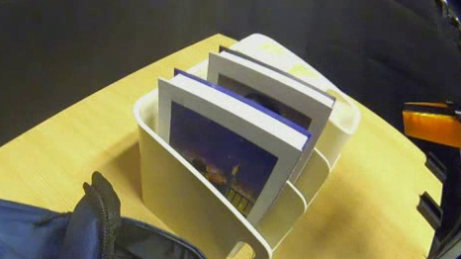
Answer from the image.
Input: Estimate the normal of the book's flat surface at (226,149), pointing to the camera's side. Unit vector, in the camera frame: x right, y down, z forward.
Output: [-0.50, 0.49, -0.72]
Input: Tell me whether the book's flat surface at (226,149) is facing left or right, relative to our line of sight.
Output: left
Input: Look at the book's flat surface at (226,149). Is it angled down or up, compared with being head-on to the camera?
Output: down
